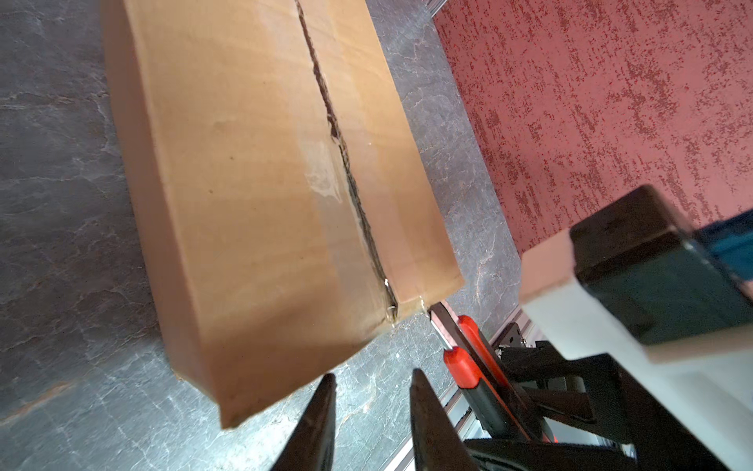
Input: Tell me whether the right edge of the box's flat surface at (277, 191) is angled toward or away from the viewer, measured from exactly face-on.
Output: Away from the viewer
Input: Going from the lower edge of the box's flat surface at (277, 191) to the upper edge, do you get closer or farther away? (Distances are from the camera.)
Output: Farther away
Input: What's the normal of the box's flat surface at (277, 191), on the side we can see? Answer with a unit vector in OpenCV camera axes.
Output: x=0.59, y=-0.29, z=-0.75
